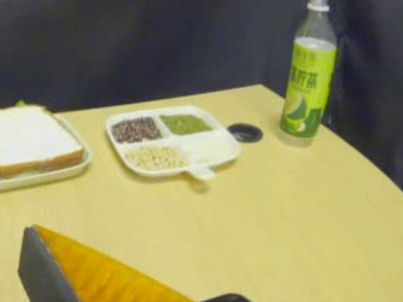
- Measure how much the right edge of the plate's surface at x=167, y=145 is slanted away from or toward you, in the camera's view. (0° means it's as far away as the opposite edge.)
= away by 7 degrees
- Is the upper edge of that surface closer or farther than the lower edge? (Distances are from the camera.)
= farther
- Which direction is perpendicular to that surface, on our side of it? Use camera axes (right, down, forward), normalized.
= x=0.11, y=-0.83, z=-0.54
